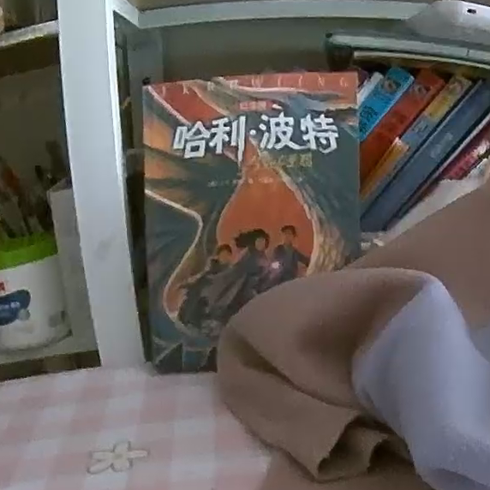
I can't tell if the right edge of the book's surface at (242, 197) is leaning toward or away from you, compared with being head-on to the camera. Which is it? toward
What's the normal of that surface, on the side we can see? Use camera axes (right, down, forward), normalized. (-0.21, -0.05, -0.98)
